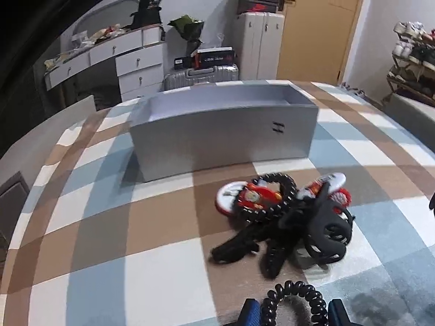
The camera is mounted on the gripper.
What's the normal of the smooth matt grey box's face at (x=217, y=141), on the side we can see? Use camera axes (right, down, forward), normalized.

(0.10, 0.53, -0.84)

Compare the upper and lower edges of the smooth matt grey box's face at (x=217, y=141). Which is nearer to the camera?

Upper

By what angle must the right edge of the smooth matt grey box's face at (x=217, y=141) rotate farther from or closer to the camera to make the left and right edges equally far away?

Turn it closer to the camera by 6°

